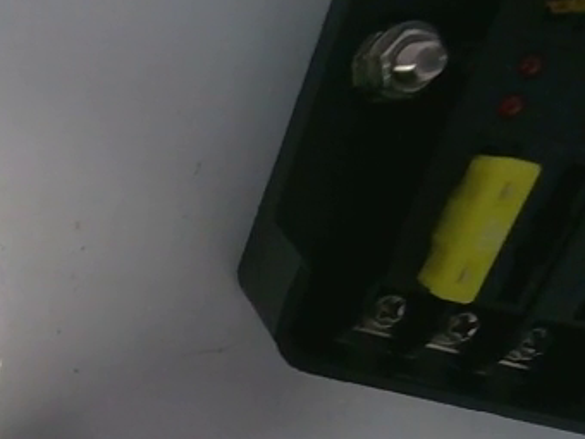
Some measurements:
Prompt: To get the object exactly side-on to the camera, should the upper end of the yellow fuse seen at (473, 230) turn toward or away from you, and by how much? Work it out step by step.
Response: Ends: upper (511, 157); lower (439, 297)
Axis, lower to upper (right, down, forward): x=0.32, y=-0.94, z=-0.09
Result: Turn it 2° away from me.

